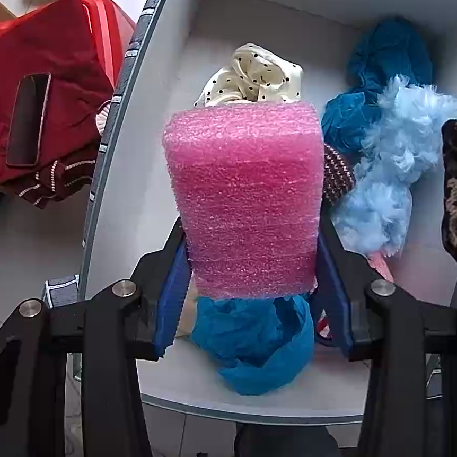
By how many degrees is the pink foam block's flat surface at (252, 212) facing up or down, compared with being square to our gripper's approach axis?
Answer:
12° down
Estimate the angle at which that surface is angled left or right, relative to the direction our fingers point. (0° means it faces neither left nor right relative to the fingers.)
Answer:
2° right
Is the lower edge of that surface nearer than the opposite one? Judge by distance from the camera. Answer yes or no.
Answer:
No
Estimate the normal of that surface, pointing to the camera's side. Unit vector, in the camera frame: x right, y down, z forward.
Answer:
x=-0.02, y=0.67, z=-0.74
